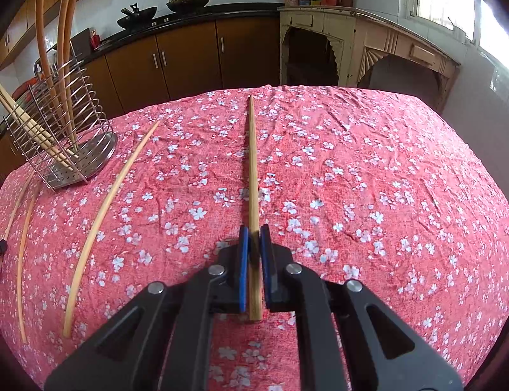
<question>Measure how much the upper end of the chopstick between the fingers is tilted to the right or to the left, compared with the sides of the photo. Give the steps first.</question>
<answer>Ends: upper x=252, y=95; lower x=255, y=320
Result: 1° to the left.</answer>
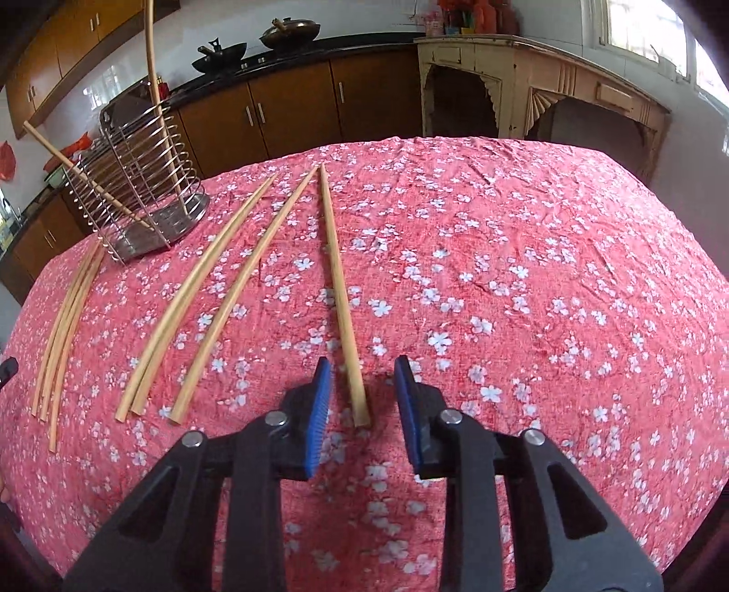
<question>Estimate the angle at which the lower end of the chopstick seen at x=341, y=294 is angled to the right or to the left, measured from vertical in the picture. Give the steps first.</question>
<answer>Ends: lower x=364, y=426; upper x=321, y=163
Result: 9° to the right.</answer>
